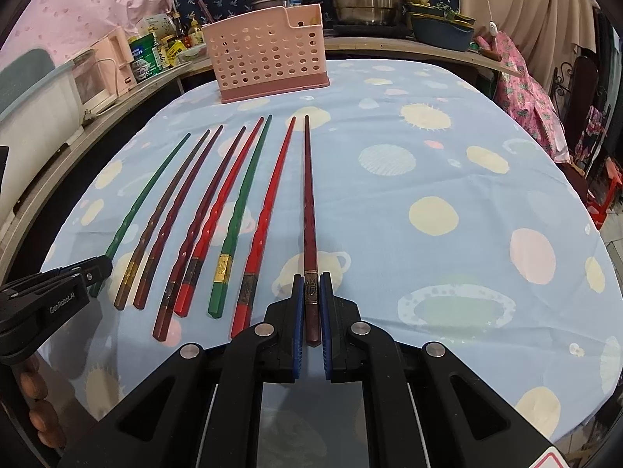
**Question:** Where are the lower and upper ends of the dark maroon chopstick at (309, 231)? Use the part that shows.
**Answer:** (313, 347) and (306, 115)

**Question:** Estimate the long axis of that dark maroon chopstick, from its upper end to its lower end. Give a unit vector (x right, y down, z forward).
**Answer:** [0.03, 0.79, -0.62]

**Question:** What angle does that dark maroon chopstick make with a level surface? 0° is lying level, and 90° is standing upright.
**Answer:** 0 degrees

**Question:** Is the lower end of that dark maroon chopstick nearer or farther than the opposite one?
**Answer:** nearer

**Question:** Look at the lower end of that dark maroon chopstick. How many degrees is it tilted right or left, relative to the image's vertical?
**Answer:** 2 degrees right

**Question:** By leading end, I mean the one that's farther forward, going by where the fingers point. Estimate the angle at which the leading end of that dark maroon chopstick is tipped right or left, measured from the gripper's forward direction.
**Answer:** 2 degrees left

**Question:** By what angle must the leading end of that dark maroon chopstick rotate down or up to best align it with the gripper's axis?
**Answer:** turn it 35 degrees down

